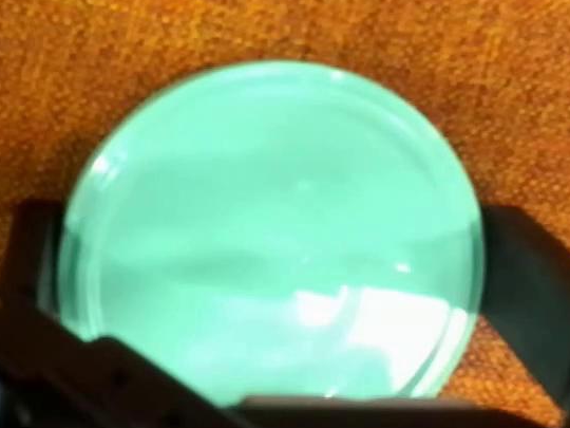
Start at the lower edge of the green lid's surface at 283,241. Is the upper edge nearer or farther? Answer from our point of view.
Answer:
Nearer.
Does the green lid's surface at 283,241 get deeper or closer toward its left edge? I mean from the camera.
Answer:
Closer.
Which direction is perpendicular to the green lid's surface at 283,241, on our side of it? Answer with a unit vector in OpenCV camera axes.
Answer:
(0.25, 0.25, -0.93)
